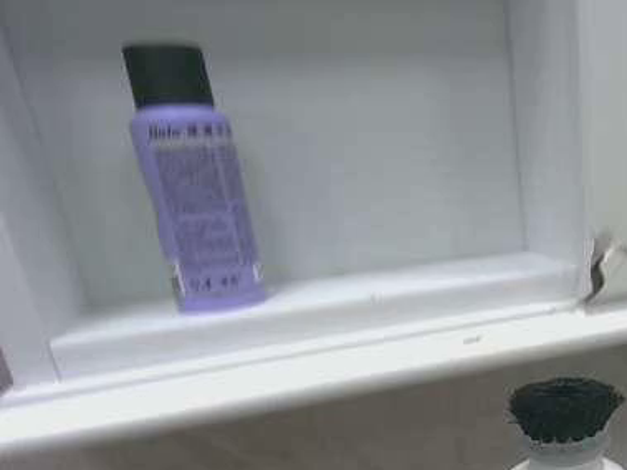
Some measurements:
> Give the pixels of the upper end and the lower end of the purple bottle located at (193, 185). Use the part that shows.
(156, 43) and (226, 308)
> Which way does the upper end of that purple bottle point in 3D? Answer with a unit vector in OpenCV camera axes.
[-0.17, -0.98, -0.03]
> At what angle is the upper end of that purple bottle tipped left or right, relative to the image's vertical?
15° left
